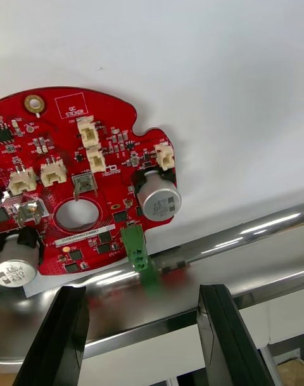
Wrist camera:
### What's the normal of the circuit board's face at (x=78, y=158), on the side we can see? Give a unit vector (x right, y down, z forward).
(0.22, 0.57, -0.79)

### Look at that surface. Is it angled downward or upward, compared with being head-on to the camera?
Downward

